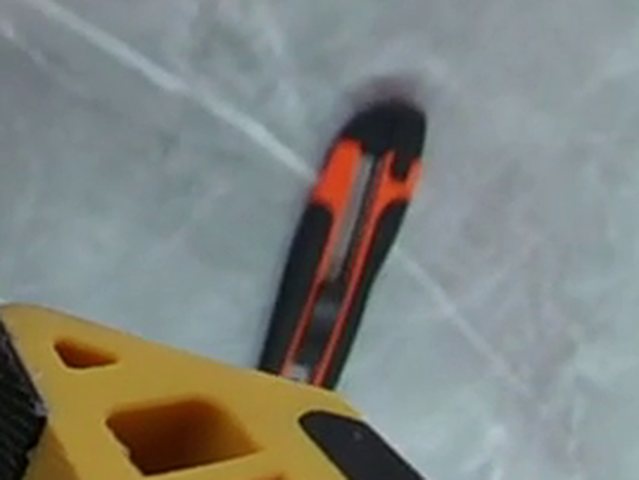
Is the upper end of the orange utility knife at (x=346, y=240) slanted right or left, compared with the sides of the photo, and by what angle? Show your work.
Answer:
Ends: upper (x=393, y=97); lower (x=289, y=378)
Result: Right by 20°
